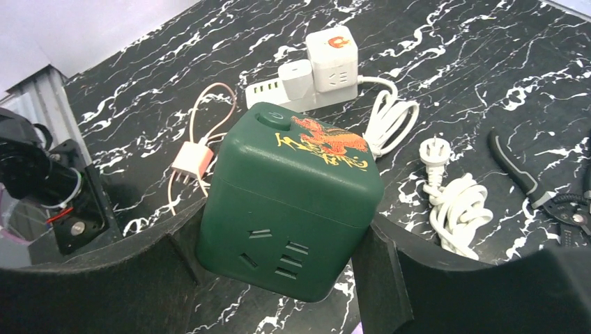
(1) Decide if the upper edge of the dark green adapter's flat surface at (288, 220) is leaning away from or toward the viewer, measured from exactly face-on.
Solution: Toward the viewer.
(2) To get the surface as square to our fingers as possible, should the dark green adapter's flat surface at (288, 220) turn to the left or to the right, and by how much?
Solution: Turn it 6 degrees to the right.
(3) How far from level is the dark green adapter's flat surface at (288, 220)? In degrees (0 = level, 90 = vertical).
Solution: 50 degrees.
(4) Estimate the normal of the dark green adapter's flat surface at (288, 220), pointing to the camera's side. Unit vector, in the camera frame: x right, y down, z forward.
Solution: x=-0.08, y=0.38, z=-0.92
